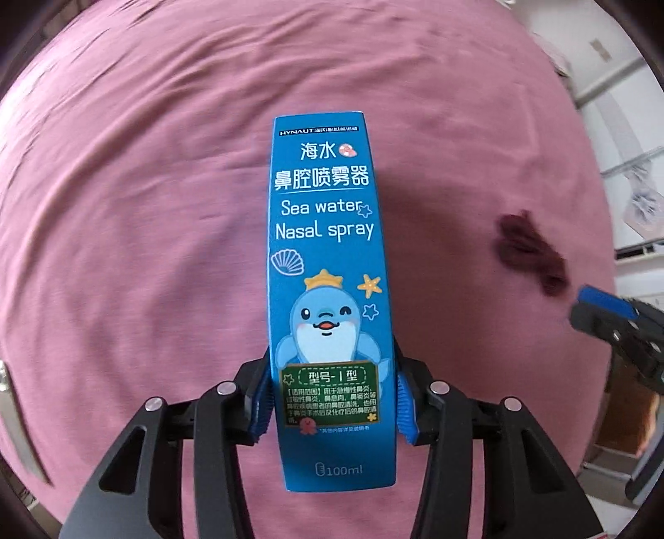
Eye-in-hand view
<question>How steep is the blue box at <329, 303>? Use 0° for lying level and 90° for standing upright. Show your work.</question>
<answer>Ends: upper <313, 113>; lower <346, 491>
Axis, lower to upper (right, down, forward): [-0.09, -0.97, 0.21]
Up: [0.17, -0.15, -0.97]
Result: 4 degrees</answer>
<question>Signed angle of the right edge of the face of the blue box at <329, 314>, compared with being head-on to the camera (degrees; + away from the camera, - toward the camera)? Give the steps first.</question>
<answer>Normal (right, down, forward): [0.02, -0.21, -0.98]
Result: 1</answer>
